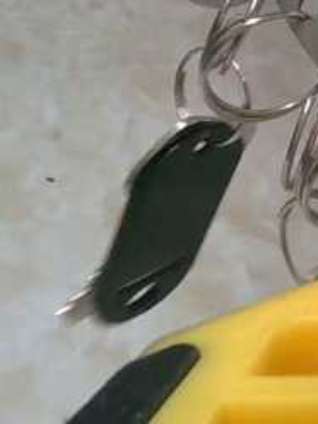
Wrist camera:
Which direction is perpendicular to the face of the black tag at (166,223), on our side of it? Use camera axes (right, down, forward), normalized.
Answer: (0.45, 0.60, -0.66)
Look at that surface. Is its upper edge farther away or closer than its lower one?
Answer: Closer
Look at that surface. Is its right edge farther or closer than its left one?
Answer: Farther
